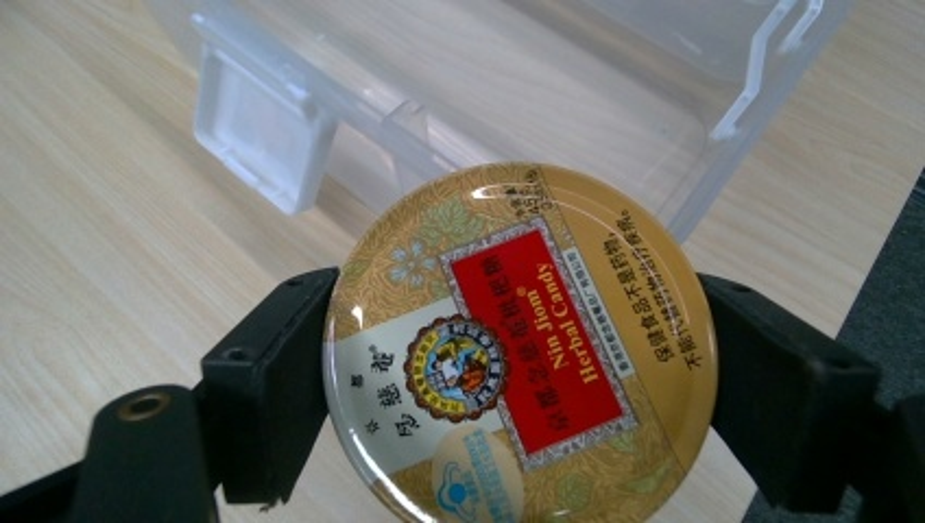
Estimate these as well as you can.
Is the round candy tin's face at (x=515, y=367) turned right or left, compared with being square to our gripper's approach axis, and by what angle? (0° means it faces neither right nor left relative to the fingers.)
2° left
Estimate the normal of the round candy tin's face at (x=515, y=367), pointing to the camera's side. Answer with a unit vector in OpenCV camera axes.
(-0.03, -0.23, -0.97)
